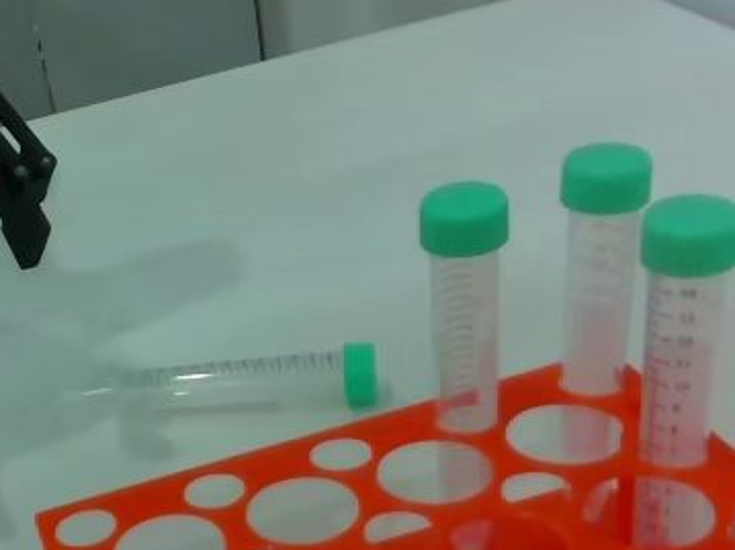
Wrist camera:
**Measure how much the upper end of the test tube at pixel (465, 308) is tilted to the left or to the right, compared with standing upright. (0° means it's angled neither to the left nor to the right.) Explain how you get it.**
Ends: upper (460, 182); lower (470, 432)
Axis, lower to upper (right, down, forward): x=-0.09, y=-0.86, z=-0.51
Up: x=-0.04, y=-0.88, z=-0.48
Result: To the left by 2°.

